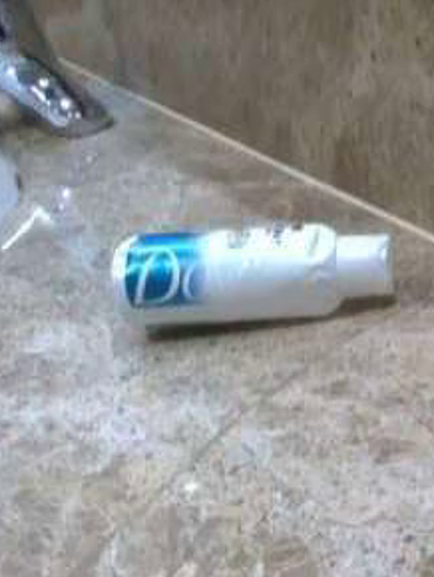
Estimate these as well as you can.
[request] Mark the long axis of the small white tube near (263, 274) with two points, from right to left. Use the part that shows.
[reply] (391, 266) and (111, 284)
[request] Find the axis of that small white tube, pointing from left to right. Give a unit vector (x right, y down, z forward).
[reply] (0.95, -0.08, -0.31)
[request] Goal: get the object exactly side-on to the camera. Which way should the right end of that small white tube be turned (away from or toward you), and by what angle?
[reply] turn it 15° away from me
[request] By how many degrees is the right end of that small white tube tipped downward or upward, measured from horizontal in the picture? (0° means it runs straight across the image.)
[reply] 4° upward
